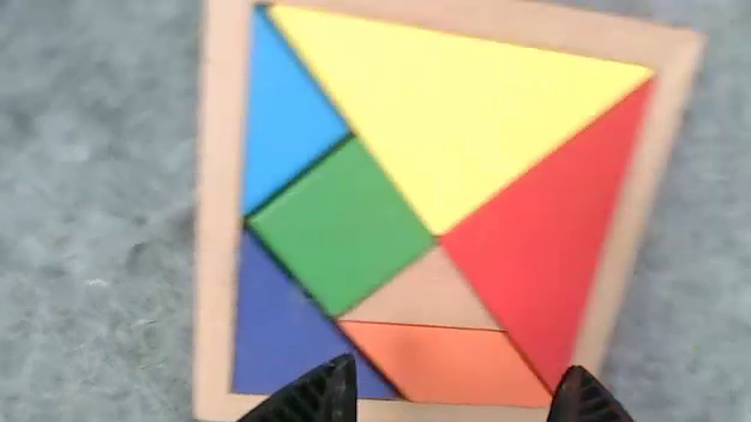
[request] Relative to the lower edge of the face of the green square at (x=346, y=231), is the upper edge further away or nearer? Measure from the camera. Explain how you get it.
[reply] Normal (right, down, forward): (0.16, 0.23, -0.96)
Result: nearer
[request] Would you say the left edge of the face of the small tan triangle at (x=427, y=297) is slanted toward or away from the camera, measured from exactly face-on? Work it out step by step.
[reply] Normal (right, down, forward): (0.20, 0.21, -0.96)
Result: toward
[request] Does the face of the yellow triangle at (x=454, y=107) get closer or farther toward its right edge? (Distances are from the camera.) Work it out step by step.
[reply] Normal (right, down, forward): (0.16, 0.20, -0.97)
Result: farther
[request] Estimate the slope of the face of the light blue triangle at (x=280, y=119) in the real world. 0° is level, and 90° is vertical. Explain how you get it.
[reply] Normal (right, down, forward): (0.14, 0.21, -0.97)
Up: (0.17, 0.22, -0.96)
Result: 2 degrees
